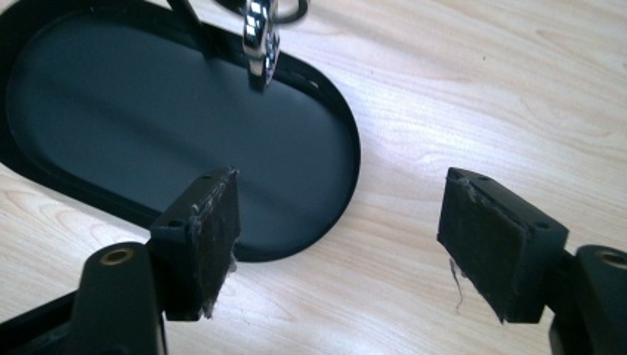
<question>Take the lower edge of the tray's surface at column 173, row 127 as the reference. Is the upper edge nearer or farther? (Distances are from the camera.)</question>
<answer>Farther</answer>
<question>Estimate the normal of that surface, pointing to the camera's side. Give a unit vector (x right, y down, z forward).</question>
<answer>(0.00, -0.09, -1.00)</answer>
